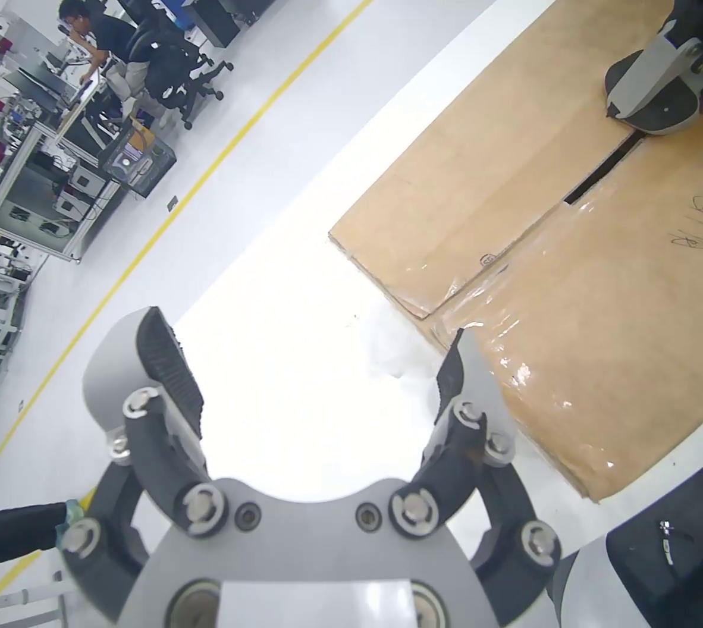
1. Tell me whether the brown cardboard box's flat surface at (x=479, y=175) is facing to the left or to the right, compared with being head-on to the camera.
to the left
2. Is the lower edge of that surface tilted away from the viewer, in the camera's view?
no
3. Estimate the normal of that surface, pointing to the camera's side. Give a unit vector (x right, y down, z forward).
[-0.41, -0.31, -0.86]
